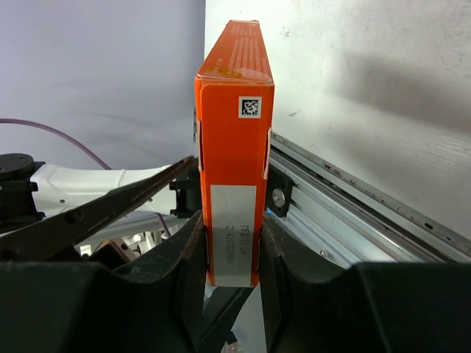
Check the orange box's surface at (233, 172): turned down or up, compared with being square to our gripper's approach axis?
Up.
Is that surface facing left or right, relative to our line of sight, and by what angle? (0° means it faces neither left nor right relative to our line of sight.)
1° left.
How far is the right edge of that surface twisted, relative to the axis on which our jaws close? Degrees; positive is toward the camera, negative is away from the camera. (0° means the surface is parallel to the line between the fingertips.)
1
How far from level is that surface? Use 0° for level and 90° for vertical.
62°.
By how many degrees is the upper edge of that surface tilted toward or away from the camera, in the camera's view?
33° toward.
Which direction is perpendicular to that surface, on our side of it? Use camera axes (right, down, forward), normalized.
[-0.01, 0.56, -0.83]
